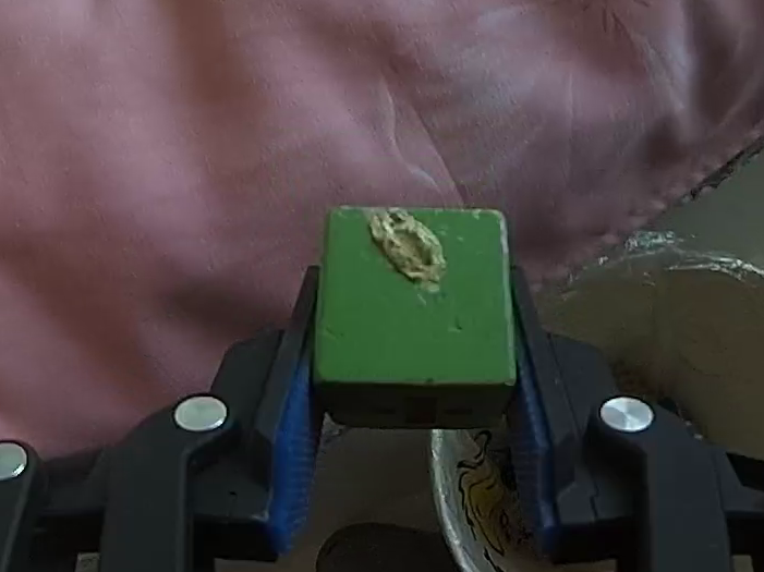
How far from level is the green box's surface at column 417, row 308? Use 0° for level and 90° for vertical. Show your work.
Normal (right, down, forward): [-0.02, -0.40, -0.92]
Up: [-0.16, -0.32, -0.94]
Result: 9°
